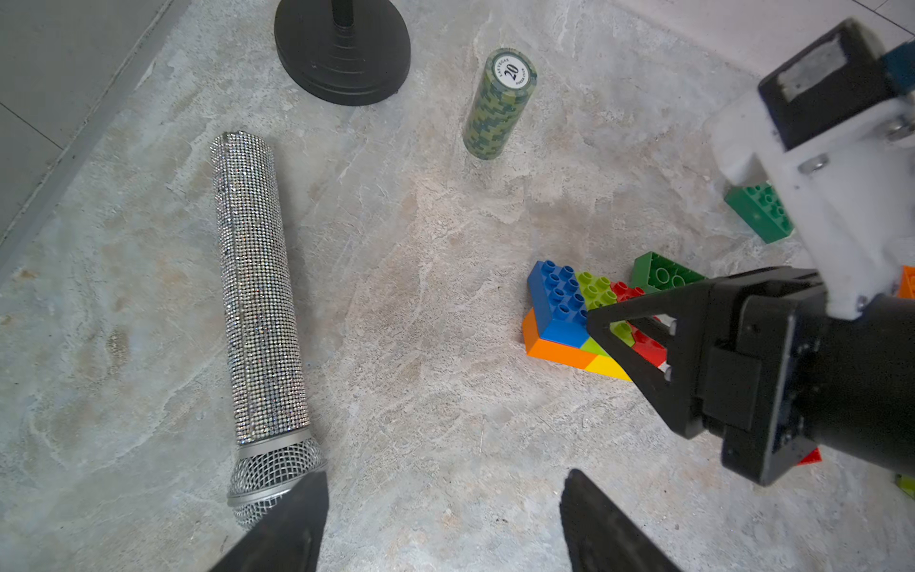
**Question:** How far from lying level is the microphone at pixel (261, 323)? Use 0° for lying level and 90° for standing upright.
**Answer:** 3 degrees

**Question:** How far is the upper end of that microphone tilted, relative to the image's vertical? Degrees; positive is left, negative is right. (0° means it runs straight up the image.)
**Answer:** 6

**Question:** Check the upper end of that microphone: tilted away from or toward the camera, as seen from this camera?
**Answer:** Away

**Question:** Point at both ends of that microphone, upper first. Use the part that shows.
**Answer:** (242, 131) and (280, 518)

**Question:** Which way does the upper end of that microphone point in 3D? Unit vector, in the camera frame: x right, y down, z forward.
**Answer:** [-0.26, -0.93, 0.28]

